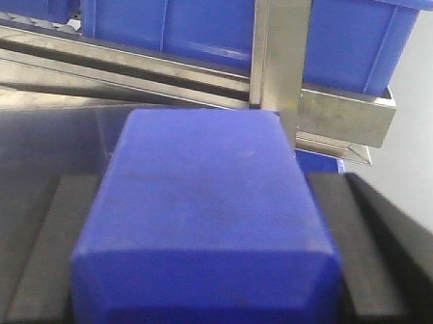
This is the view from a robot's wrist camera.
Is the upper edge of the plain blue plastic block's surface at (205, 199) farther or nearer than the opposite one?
farther
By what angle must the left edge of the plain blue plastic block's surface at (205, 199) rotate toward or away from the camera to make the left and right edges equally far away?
turn it toward the camera by 1 degree
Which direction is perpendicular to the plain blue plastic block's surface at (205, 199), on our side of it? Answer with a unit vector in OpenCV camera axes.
x=0.00, y=-0.86, z=-0.52
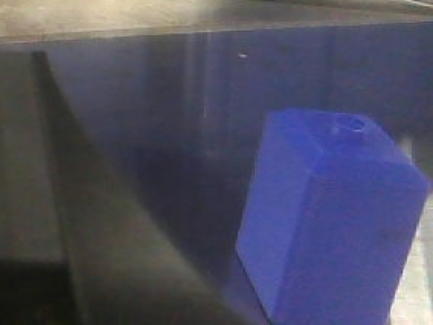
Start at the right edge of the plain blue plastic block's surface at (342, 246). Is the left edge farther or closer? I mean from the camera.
closer
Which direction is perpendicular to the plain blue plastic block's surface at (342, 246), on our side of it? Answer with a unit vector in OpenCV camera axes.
x=0.24, y=0.54, z=-0.80
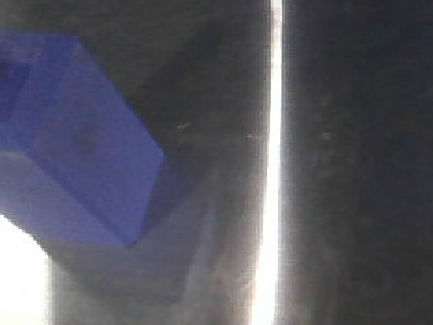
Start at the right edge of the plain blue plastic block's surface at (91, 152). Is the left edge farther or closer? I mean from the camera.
closer
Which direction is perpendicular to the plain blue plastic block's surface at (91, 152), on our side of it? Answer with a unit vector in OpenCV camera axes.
x=0.89, y=0.02, z=-0.45
